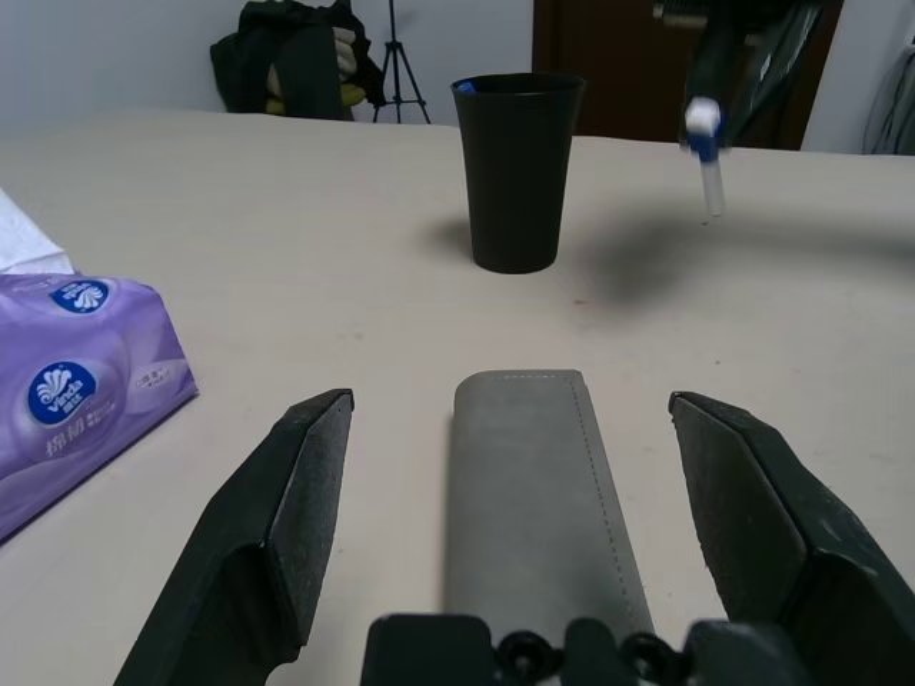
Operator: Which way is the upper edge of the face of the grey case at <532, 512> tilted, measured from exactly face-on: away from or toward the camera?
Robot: Away
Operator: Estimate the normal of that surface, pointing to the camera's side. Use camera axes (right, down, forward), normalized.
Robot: (-0.06, -0.82, -0.56)
